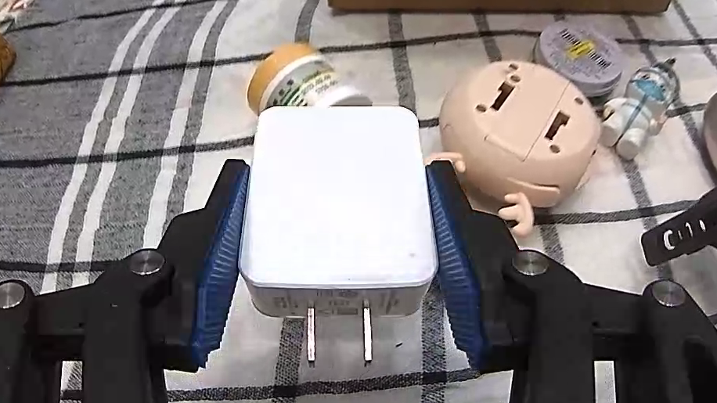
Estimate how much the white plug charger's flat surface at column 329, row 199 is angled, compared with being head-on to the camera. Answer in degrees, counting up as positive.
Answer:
32
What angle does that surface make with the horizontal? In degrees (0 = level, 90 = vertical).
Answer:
4 degrees
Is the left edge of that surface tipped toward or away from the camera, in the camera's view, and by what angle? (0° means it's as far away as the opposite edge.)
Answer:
0 degrees
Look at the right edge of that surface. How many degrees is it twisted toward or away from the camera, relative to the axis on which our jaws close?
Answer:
0 degrees
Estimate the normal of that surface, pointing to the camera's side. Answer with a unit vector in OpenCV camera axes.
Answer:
(0.04, -0.52, -0.85)
